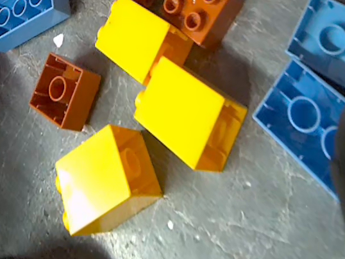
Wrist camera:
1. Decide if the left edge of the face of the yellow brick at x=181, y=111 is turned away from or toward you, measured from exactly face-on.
away
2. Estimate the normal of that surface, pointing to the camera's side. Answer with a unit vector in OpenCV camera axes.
[-0.44, -0.08, -0.89]
